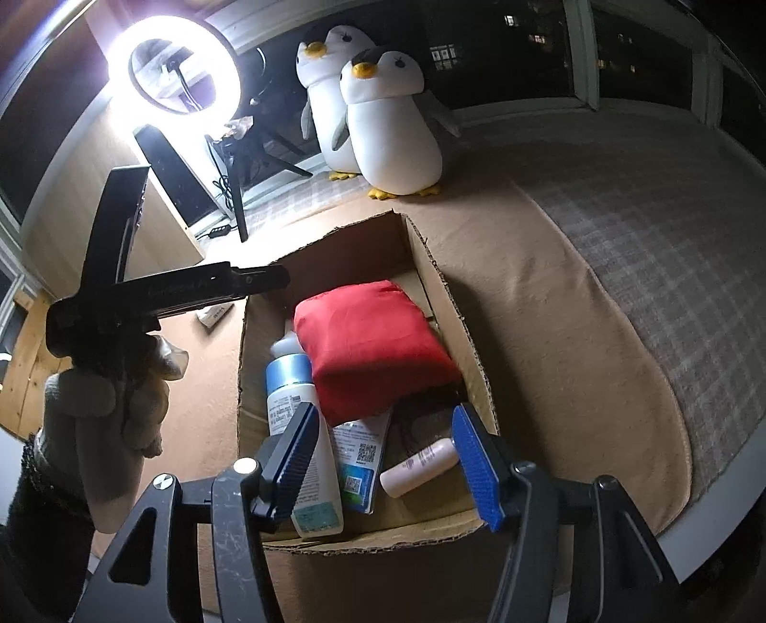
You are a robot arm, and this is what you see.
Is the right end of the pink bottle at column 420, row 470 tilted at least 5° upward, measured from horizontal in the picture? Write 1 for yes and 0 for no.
1
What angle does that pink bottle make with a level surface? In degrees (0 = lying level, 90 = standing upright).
0°
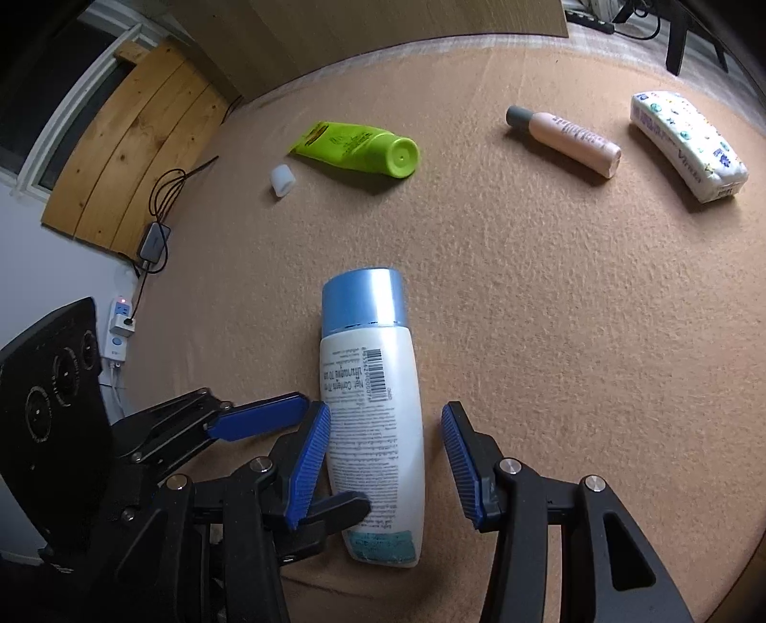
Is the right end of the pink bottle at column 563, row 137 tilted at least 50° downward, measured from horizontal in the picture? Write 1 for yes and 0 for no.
0
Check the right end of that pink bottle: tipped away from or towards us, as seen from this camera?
towards
